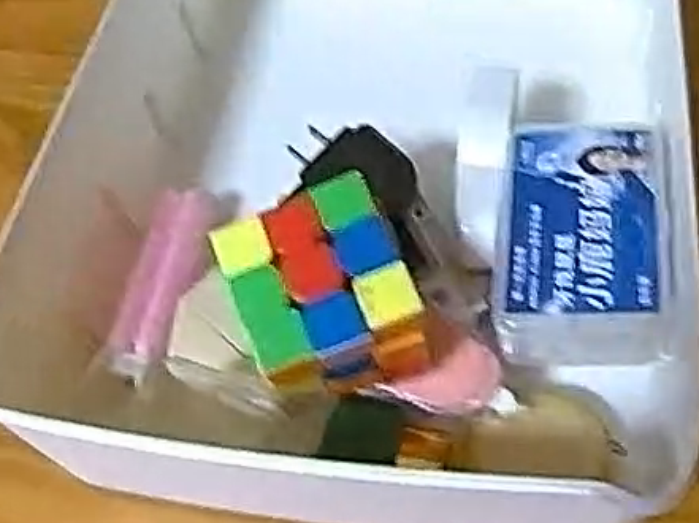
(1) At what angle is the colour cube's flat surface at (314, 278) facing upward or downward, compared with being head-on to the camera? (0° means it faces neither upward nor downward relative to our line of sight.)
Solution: up by 21 deg
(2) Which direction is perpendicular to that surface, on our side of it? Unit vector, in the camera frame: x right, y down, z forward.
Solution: [-0.18, -0.36, -0.91]
